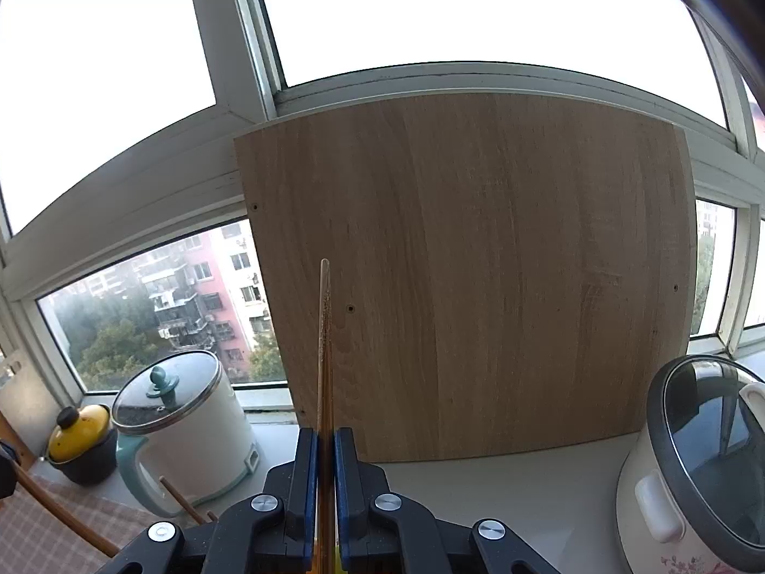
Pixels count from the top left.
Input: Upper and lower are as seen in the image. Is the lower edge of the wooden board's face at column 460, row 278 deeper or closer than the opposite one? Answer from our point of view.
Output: deeper
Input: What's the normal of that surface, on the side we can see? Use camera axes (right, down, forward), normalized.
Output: [-0.06, 0.22, -0.97]
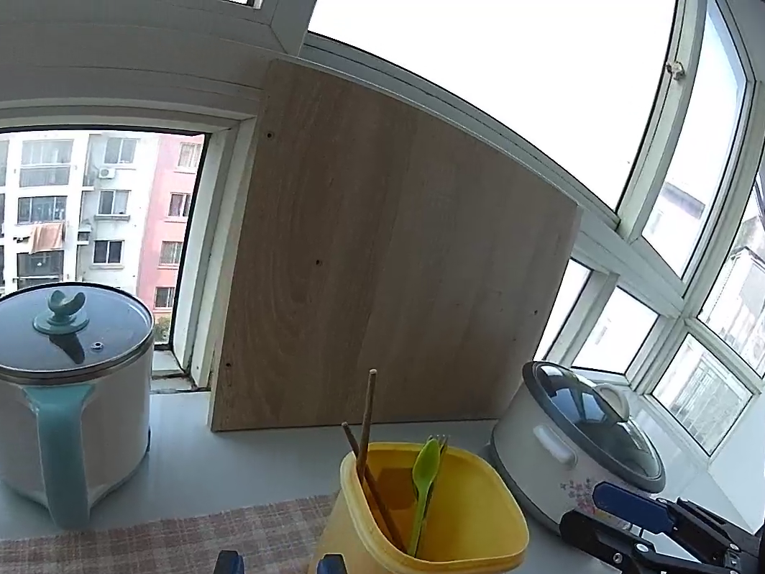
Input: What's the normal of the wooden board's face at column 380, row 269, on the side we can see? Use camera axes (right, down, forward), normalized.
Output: [0.56, 0.28, -0.78]
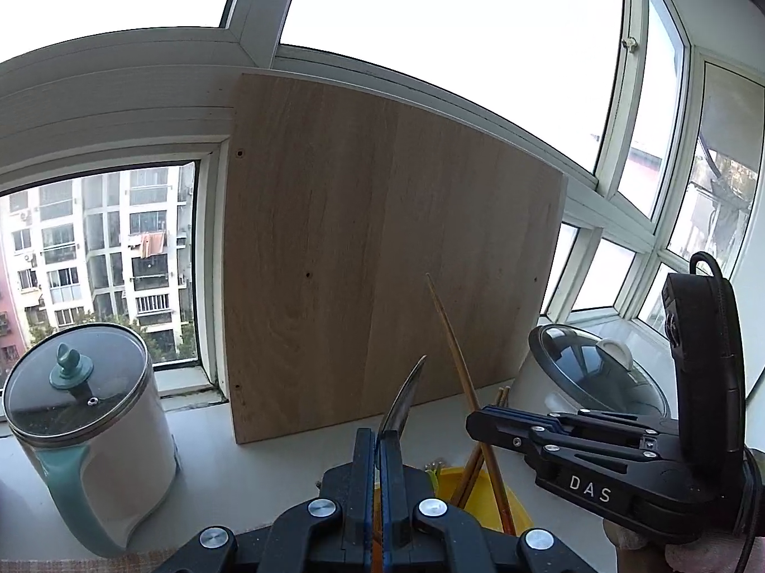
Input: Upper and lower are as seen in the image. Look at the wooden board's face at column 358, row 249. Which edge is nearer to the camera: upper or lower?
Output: upper
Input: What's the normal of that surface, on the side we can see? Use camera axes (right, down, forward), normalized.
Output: [0.52, 0.28, -0.81]
